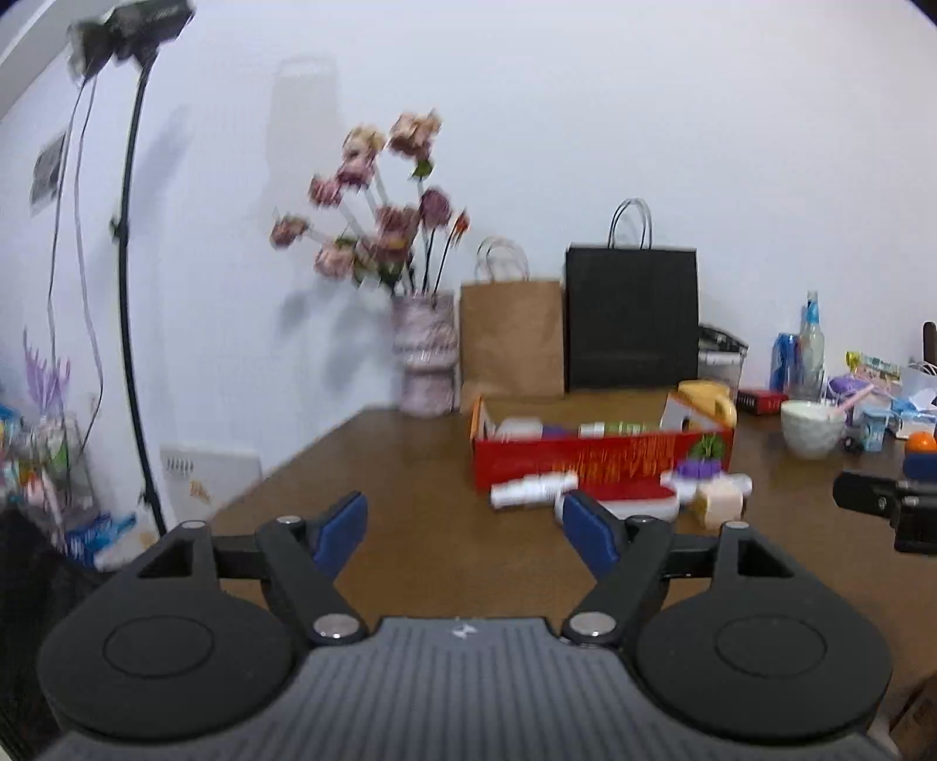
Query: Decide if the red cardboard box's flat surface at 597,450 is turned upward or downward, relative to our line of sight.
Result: Downward.
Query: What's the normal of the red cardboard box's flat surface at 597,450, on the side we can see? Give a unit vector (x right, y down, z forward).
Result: [-0.05, 0.20, -0.98]
